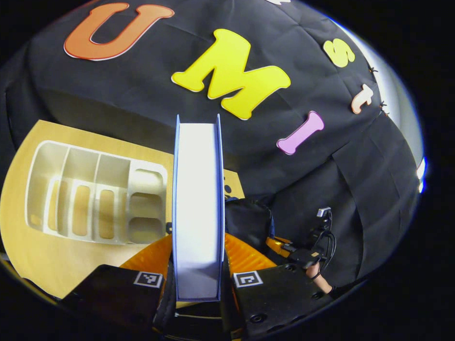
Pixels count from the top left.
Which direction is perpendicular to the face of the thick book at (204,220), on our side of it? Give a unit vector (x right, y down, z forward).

[0.19, -0.30, -0.94]

